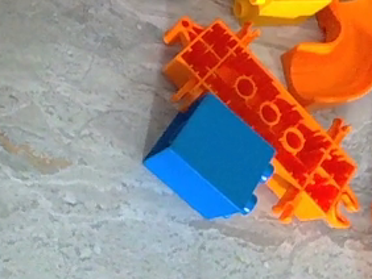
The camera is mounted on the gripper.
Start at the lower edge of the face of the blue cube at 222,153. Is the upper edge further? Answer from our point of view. yes
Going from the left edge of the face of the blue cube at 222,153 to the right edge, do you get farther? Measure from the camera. yes
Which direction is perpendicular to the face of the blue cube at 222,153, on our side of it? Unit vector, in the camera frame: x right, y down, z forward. [0.40, -0.21, -0.89]
